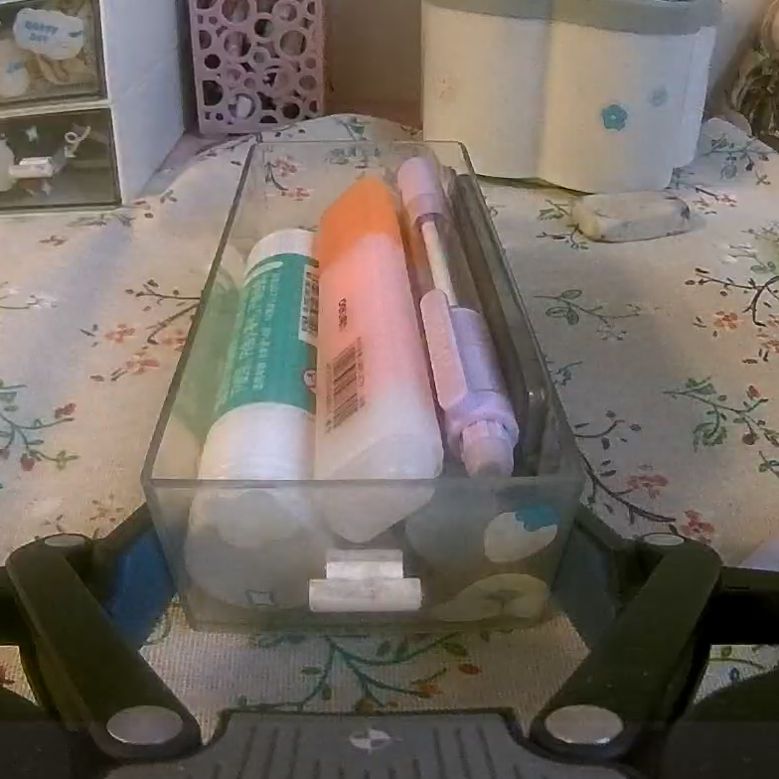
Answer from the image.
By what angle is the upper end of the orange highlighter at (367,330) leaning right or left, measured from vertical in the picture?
5° left

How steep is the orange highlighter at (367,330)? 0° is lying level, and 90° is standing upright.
1°

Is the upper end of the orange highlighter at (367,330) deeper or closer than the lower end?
deeper

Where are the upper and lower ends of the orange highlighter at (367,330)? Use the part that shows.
(354,177) and (379,483)

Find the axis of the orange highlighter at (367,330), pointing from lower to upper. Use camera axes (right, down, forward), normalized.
(-0.07, -0.61, 0.79)

